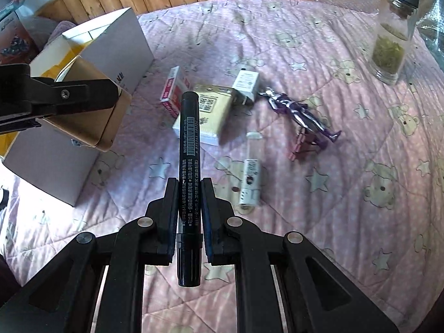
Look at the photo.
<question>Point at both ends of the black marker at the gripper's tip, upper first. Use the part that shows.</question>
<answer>(188, 91) and (189, 286)</answer>
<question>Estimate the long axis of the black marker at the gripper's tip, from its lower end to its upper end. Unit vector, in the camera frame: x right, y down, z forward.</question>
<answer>[-0.07, -0.95, 0.32]</answer>
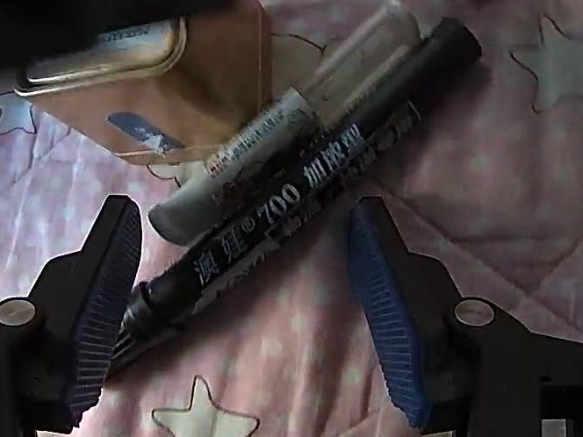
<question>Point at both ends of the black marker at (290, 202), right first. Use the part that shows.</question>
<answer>(470, 32) and (98, 357)</answer>
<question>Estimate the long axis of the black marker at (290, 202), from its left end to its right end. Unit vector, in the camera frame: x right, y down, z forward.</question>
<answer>[0.75, -0.66, -0.07]</answer>
